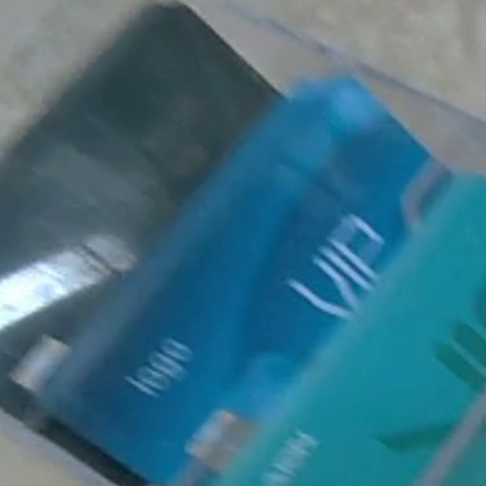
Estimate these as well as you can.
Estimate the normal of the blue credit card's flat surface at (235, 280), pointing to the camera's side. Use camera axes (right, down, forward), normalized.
x=0.14, y=-0.24, z=-0.96

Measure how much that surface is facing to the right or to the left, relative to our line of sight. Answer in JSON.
{"direction": "right", "degrees": 8}

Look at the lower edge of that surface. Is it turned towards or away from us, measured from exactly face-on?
Towards.

